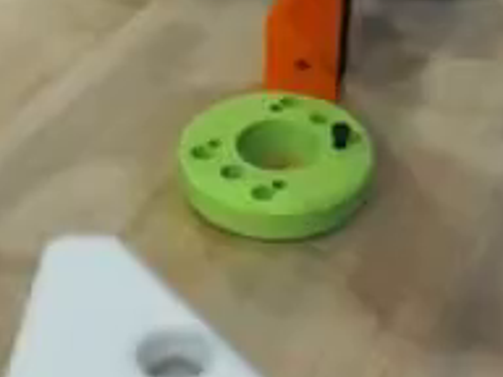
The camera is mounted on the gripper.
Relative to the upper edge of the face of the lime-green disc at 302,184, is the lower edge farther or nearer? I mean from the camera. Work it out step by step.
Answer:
Normal (right, down, forward): (0.01, -0.75, -0.66)
Result: Nearer.
